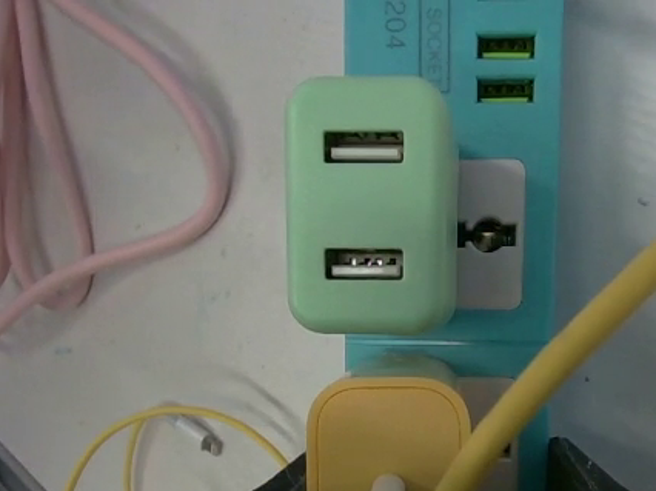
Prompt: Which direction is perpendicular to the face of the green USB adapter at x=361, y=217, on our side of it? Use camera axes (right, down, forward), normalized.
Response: x=-0.19, y=-0.11, z=-0.98

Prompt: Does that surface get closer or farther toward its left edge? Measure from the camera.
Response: Farther.

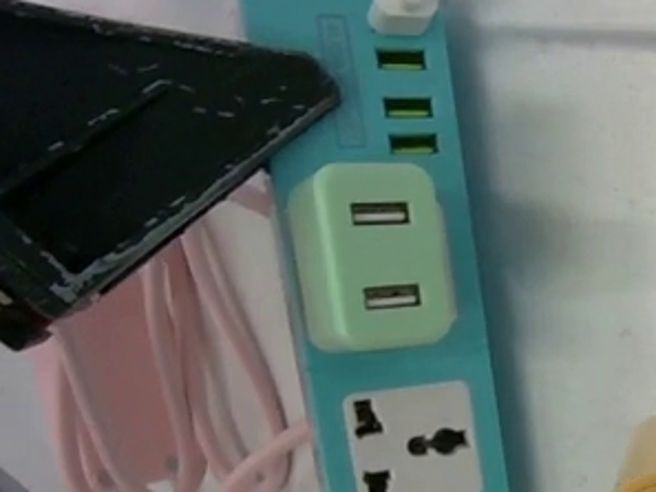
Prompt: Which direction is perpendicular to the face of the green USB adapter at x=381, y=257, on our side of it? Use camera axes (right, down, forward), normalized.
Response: x=0.14, y=-0.11, z=-0.98

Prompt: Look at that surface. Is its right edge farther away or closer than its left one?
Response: Farther away.

